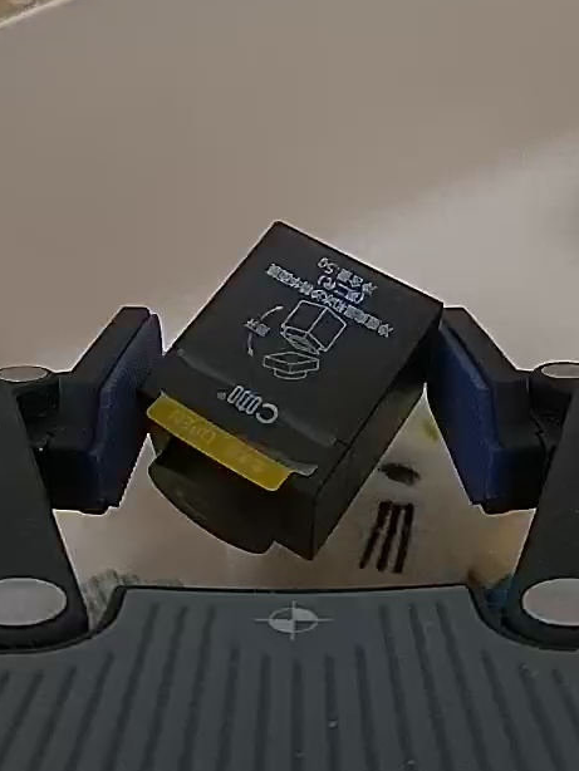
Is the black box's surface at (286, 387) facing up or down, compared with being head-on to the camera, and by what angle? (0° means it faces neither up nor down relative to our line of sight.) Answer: 26° up
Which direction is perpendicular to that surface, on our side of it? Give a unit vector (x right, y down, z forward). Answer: [0.04, -0.44, -0.90]
